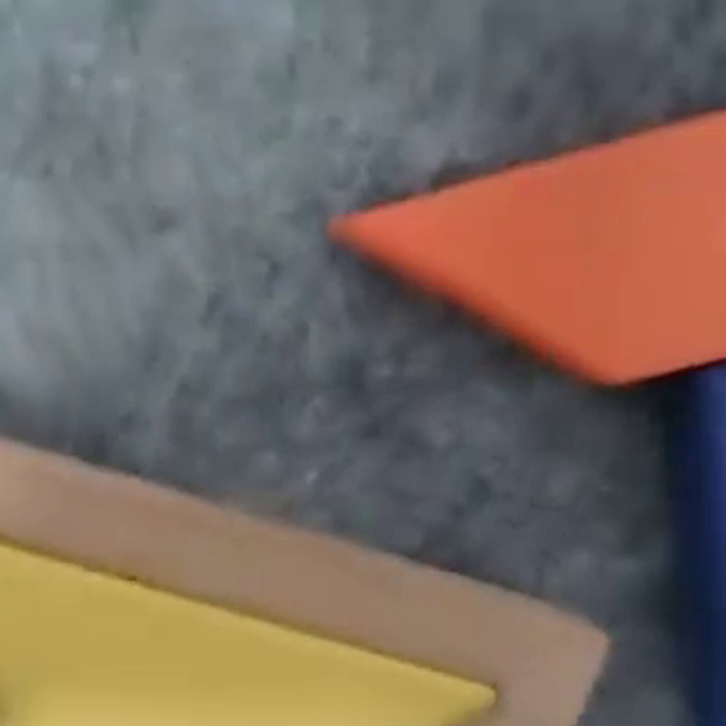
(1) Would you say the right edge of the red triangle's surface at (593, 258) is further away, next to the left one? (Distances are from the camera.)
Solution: yes
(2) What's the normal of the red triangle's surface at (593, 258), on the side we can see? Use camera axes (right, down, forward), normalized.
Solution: x=0.26, y=0.13, z=-0.96
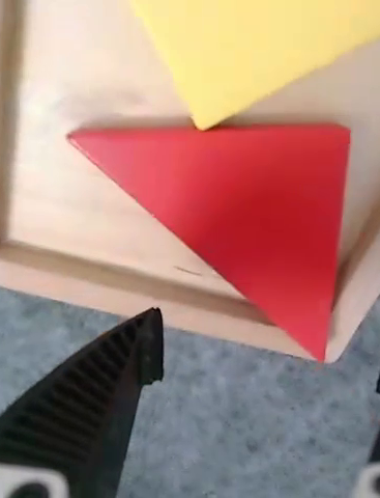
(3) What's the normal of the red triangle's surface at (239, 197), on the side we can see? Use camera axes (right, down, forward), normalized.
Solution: x=-0.04, y=0.52, z=-0.86
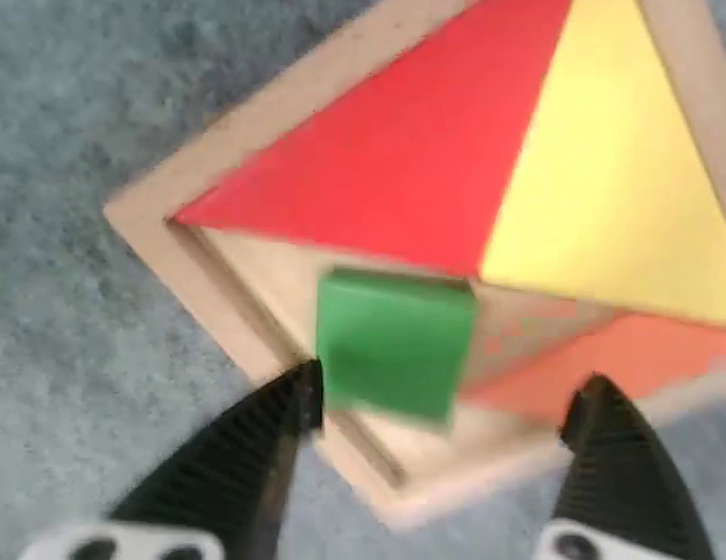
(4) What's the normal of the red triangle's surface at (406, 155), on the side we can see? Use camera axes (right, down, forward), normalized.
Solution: x=0.00, y=0.42, z=-0.91
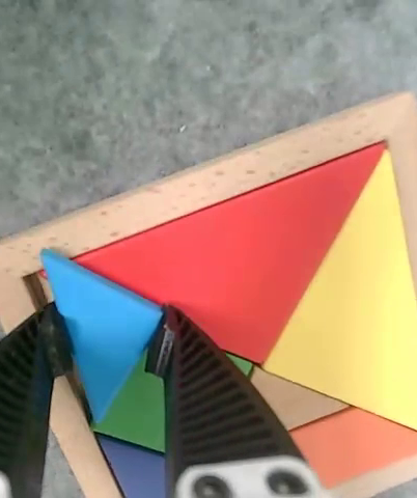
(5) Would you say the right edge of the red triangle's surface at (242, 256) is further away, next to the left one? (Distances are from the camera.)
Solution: yes
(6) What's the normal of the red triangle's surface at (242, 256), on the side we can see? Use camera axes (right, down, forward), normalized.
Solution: x=0.29, y=0.22, z=-0.93
